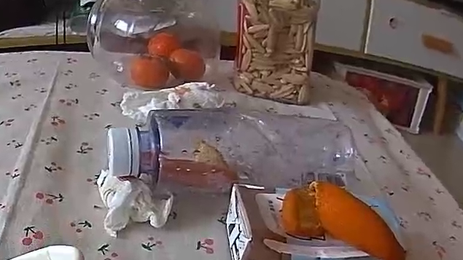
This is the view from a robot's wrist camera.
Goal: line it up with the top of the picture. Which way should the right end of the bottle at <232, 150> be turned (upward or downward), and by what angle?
0 deg
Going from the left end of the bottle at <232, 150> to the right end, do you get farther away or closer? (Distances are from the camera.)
farther away
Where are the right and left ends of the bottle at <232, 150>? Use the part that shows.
<355, 153> and <106, 153>
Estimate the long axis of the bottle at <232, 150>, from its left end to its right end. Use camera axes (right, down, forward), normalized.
[0.95, -0.02, 0.32]
